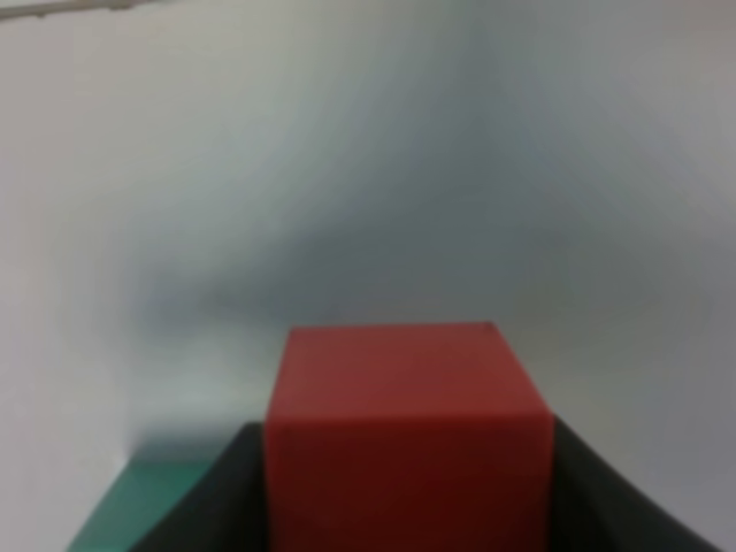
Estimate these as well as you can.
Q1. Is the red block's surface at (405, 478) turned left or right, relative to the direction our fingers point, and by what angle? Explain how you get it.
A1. Normal (right, down, forward): (0.04, 0.14, -0.99)
Fingers: (-0.03, -0.38, 0.92)
Result: right by 1°

